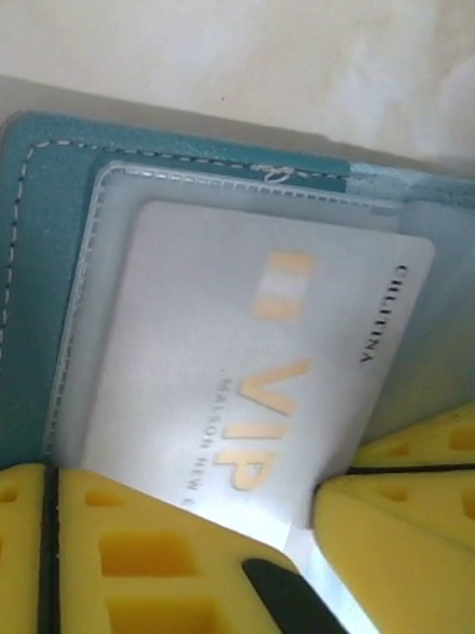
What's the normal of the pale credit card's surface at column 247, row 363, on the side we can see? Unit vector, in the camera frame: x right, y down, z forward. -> (0.56, 0.33, -0.76)
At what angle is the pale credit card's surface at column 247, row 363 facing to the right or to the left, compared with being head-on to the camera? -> To the right by 38 degrees
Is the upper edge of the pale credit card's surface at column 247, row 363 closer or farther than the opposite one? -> Closer
